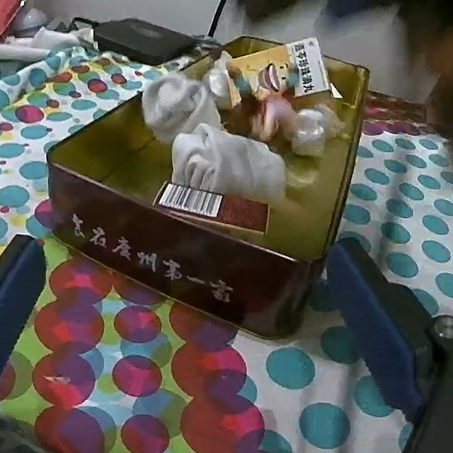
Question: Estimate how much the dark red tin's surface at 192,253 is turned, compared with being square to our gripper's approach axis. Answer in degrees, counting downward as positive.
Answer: 8

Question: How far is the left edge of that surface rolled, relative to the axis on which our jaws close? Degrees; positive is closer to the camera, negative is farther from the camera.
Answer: -26

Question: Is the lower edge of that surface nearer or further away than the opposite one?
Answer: further away

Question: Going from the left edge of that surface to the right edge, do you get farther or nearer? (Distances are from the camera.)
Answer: nearer

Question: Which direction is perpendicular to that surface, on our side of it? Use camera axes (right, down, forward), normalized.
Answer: [-0.35, 0.56, -0.75]

